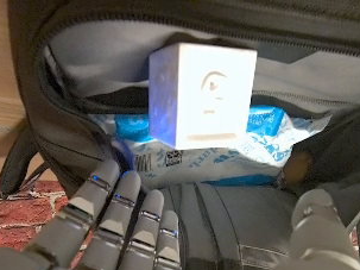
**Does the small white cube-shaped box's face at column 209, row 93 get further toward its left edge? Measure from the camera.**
no

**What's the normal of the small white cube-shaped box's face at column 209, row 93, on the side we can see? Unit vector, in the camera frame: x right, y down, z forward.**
(0.43, 0.12, -0.90)

